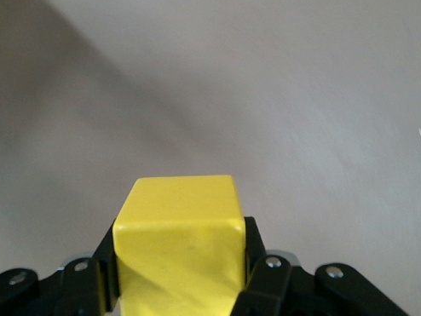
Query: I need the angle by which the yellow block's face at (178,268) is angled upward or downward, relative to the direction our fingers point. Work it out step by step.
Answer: Normal (right, down, forward): [0.05, 0.27, -0.96]
Fingers: [-0.02, -0.25, 0.97]
Result: 1 deg down
